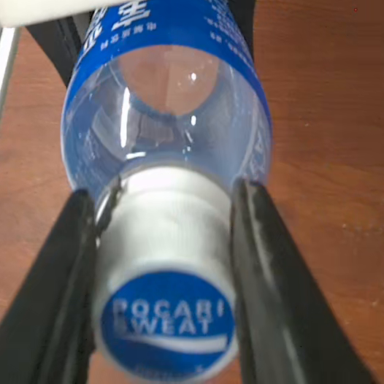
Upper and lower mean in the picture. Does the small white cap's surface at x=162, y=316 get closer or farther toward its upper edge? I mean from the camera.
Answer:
closer
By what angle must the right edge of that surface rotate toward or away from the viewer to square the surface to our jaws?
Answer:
turn it away from the viewer by 2°
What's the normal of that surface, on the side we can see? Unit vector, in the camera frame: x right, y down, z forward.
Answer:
[-0.01, 0.63, -0.78]
